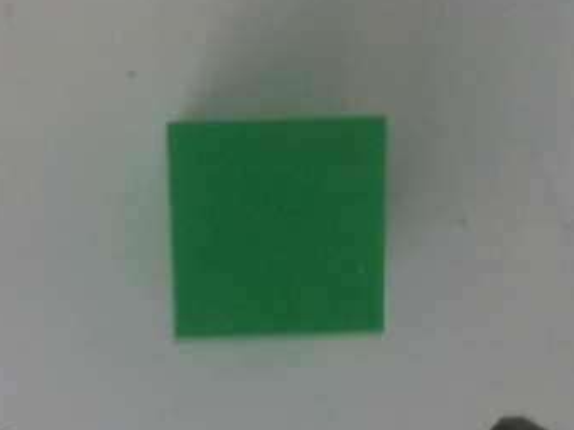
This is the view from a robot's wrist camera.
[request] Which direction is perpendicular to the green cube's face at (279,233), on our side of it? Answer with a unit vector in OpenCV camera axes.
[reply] [0.09, 0.08, -0.99]
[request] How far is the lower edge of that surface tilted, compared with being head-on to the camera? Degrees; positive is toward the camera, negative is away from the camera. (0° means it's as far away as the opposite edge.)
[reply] -6
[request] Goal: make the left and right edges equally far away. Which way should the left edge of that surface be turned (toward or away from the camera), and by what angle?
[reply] Turn it away from the camera by 5°.
